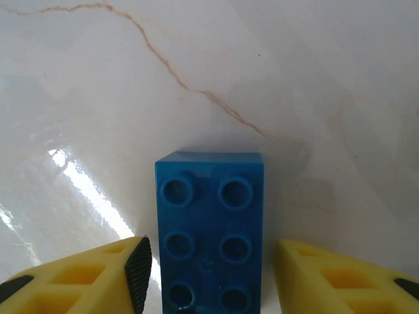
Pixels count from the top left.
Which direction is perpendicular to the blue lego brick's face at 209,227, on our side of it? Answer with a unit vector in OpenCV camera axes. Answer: [-0.13, 0.13, -0.98]
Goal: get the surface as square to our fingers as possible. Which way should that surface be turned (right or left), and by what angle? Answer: Turn it right by 7 degrees
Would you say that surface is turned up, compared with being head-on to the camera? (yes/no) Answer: No
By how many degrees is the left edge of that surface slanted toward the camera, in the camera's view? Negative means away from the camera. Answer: -8
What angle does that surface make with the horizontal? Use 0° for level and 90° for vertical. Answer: 3 degrees
